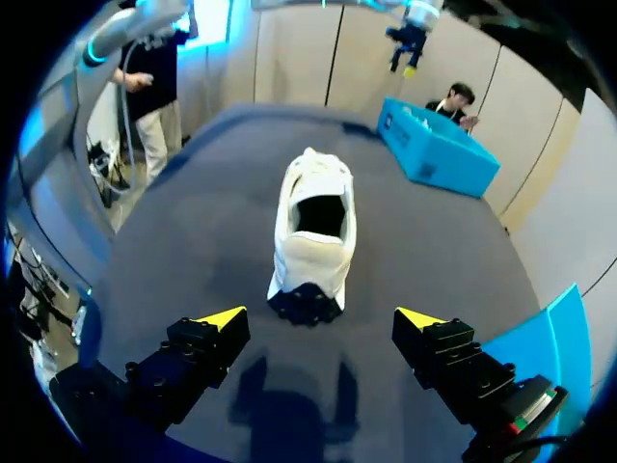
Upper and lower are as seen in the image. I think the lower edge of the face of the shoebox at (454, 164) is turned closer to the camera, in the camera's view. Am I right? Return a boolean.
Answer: False
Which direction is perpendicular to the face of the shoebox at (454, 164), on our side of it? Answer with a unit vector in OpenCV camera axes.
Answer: [-0.02, 0.75, -0.66]
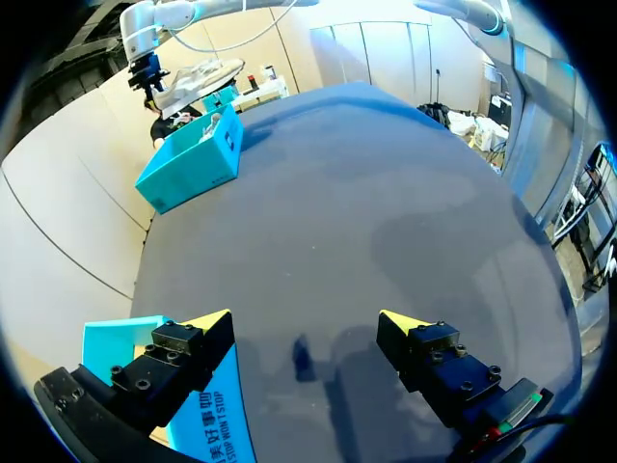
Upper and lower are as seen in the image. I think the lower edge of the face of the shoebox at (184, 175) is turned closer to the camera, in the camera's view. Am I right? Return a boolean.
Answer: False
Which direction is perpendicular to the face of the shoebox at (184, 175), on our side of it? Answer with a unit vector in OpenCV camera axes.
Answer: [0.21, 0.77, -0.59]
